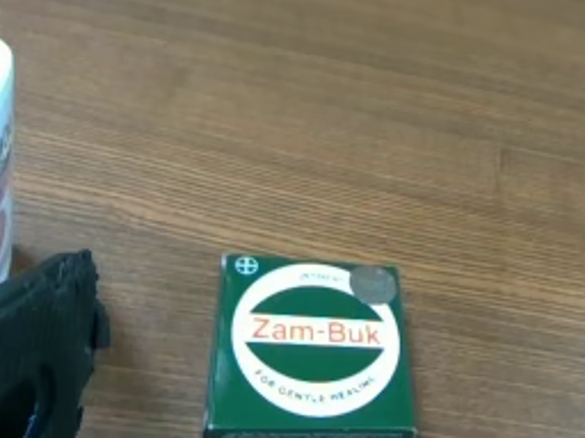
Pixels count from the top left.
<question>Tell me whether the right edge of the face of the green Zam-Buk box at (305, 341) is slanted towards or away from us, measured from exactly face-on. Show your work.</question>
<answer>Normal (right, down, forward): x=0.18, y=-0.64, z=-0.74
Result: Away.</answer>
